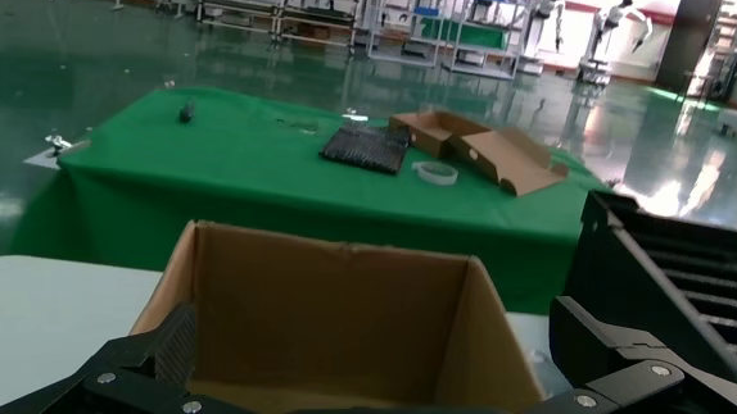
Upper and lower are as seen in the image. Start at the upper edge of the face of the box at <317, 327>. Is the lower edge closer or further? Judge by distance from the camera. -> further
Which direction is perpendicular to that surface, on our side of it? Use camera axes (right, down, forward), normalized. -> x=0.05, y=0.44, z=-0.89
